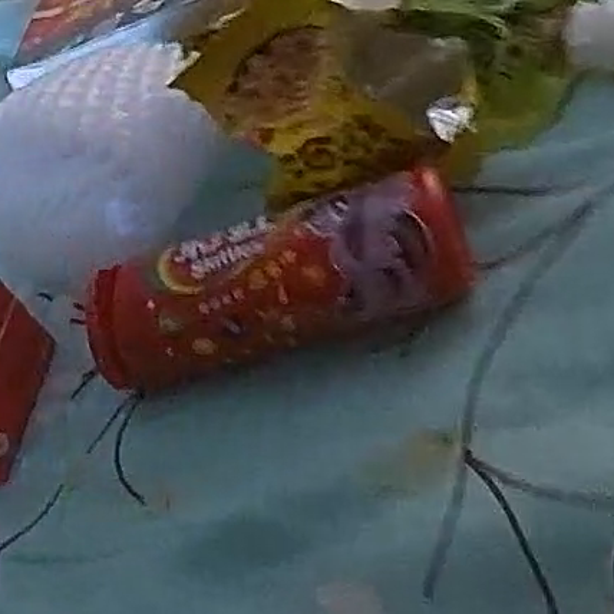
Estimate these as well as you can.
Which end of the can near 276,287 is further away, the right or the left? the left end
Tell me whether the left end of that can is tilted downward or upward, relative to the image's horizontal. downward
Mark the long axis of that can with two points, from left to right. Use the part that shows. 89,348 and 463,226
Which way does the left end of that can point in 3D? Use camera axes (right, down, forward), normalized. (-0.92, 0.29, 0.24)
